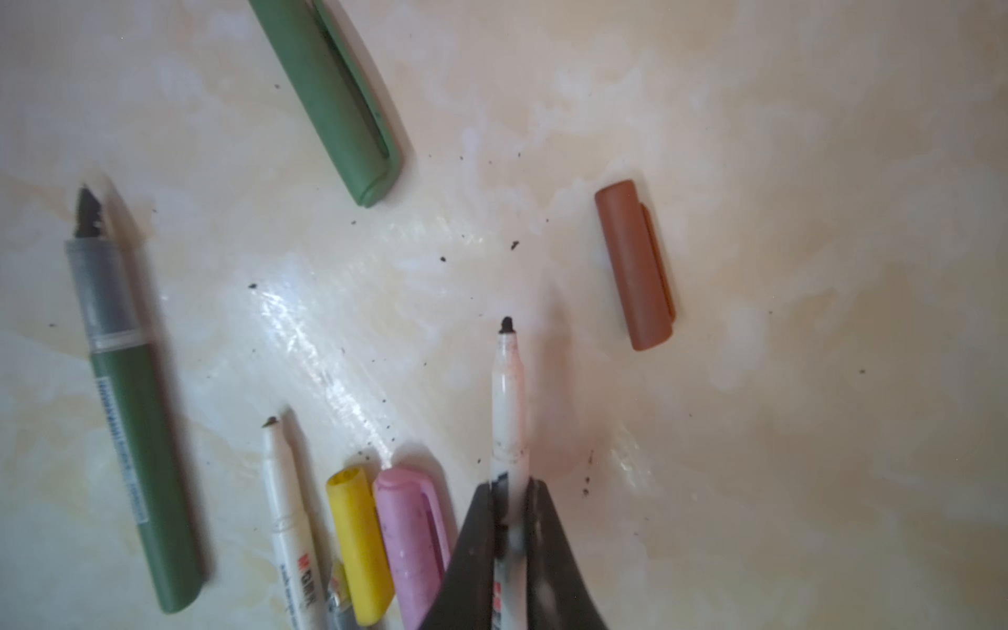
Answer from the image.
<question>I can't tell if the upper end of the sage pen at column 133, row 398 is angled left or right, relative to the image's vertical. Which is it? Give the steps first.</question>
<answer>Ends: upper column 83, row 187; lower column 182, row 608
Result: left</answer>
